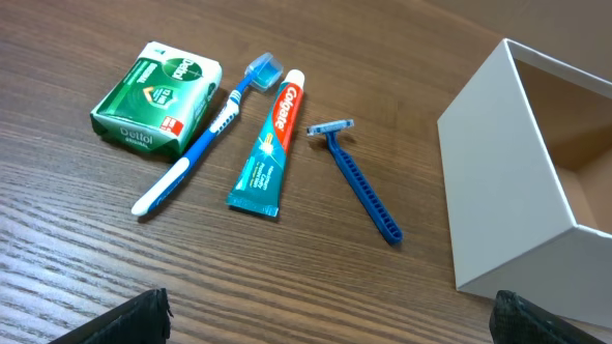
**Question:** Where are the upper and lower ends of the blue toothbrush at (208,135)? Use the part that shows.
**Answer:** (273,56) and (140,218)

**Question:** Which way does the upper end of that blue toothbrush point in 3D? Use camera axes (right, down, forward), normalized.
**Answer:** (0.34, -0.70, 0.63)

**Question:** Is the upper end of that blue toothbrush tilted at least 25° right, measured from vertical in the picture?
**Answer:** yes

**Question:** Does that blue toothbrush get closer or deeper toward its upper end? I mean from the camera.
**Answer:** deeper

